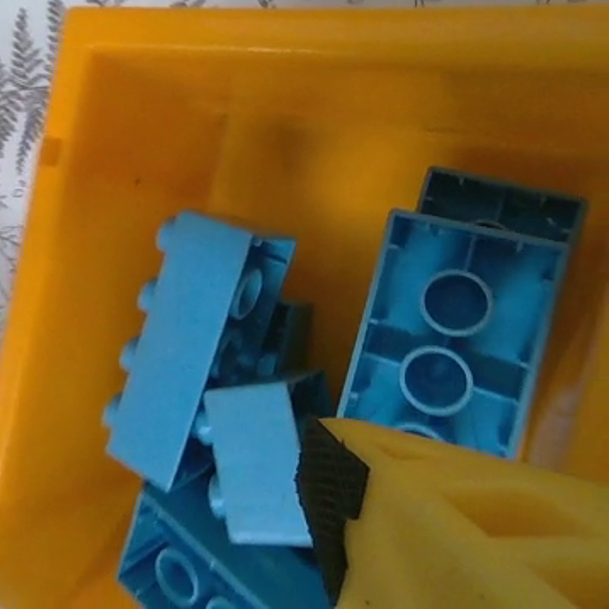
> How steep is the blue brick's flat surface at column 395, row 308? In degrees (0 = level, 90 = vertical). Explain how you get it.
Normal (right, down, forward): [-0.25, -0.04, -0.97]
Up: [-0.29, 0.02, -0.96]
Result: 4 deg
